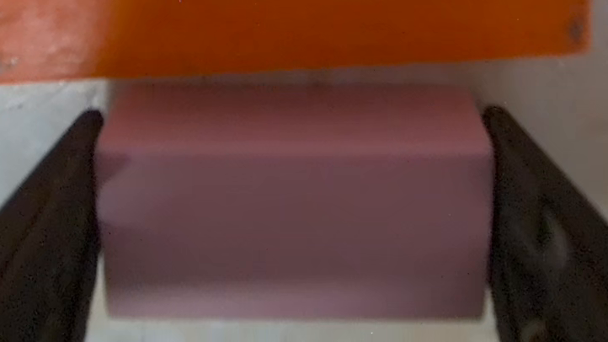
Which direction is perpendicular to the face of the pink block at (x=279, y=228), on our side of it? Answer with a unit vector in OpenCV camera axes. [0.01, 0.57, -0.82]
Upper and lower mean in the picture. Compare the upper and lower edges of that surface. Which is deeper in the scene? lower
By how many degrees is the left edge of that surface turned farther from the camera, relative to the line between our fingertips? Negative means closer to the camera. 1
